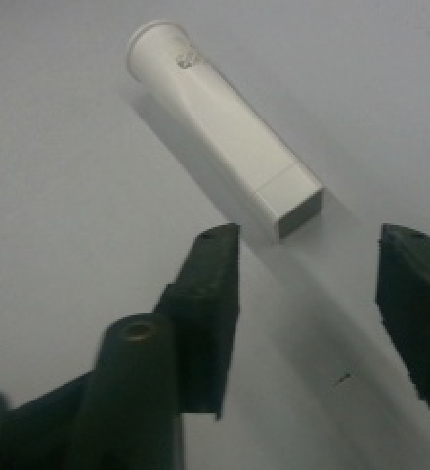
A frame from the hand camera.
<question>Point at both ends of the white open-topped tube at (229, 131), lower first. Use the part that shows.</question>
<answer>(310, 218) and (137, 32)</answer>
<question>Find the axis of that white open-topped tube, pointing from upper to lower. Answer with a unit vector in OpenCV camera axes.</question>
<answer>(0.59, 0.72, -0.36)</answer>
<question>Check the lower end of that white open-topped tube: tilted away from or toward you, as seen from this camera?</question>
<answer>Toward me.</answer>
